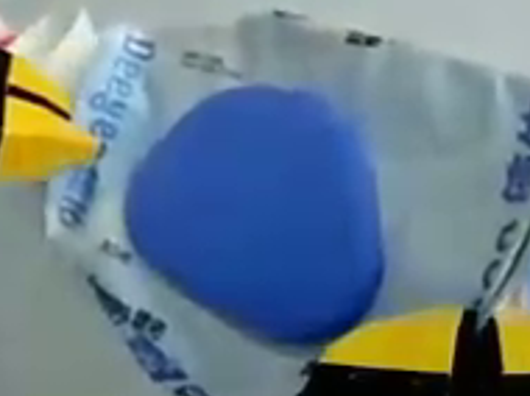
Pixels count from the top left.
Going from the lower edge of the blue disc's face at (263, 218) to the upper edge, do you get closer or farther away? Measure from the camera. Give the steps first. Normal (right, down, forward): x=-0.64, y=-0.28, z=-0.72
Result: farther away
